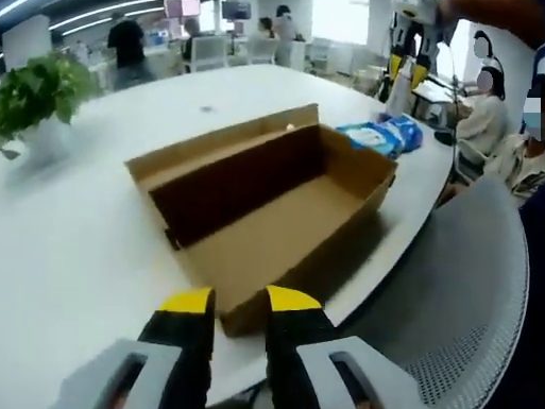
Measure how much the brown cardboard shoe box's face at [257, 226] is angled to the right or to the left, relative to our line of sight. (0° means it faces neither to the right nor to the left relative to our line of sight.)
to the right by 4 degrees

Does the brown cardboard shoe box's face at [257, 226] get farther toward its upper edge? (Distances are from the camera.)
yes

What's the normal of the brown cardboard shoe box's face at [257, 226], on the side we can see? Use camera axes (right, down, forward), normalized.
[0.10, -0.69, -0.72]

